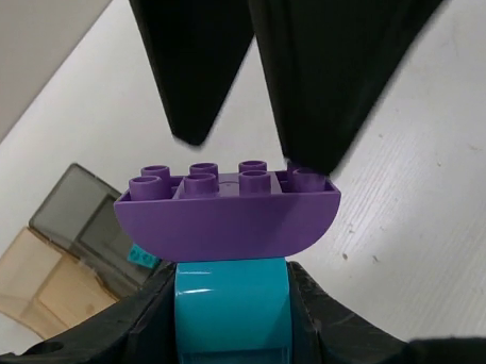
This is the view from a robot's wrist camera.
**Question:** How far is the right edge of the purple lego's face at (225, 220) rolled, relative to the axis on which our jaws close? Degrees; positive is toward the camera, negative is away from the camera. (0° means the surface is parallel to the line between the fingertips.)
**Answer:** -2

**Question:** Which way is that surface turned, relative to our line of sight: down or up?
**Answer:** down

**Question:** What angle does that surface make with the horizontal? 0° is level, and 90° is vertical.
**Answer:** 52 deg

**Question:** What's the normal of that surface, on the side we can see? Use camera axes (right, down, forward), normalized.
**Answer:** x=0.02, y=0.39, z=-0.92

